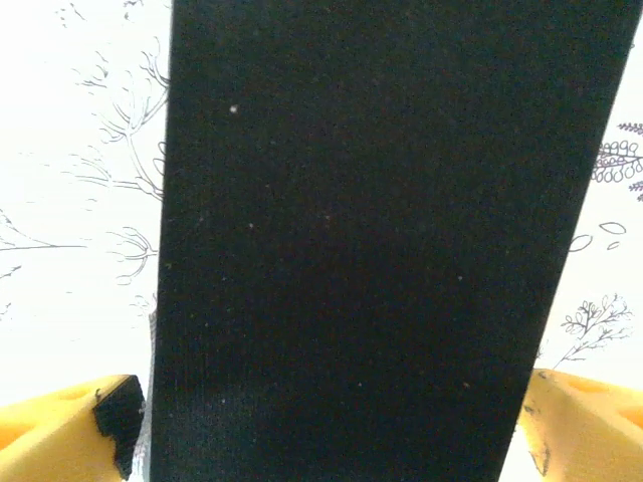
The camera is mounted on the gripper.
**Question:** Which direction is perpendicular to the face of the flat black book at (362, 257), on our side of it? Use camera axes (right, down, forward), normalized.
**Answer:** [-0.02, 0.27, -0.96]

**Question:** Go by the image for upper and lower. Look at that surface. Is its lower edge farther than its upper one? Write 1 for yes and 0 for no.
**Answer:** 1

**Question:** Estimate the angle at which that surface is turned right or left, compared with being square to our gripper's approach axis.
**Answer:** 1° left

